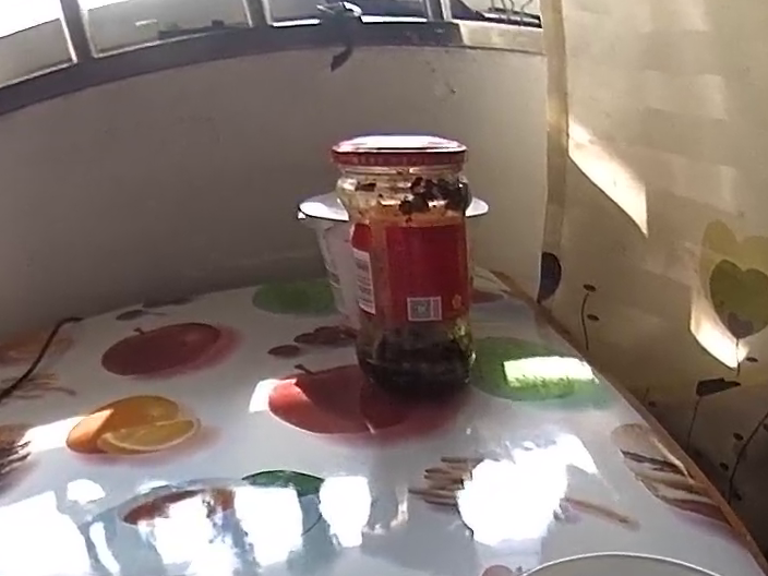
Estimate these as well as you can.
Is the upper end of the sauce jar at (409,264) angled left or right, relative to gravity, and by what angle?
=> left by 2°
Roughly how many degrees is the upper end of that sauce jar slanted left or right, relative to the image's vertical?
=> left by 6°
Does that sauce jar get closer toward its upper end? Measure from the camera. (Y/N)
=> Y
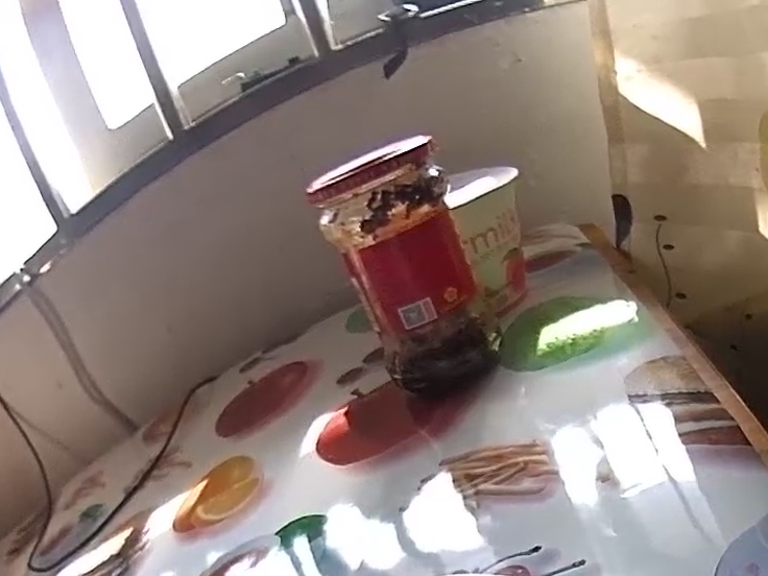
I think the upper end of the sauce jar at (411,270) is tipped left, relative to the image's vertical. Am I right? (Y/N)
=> Y
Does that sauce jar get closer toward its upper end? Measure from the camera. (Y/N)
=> Y
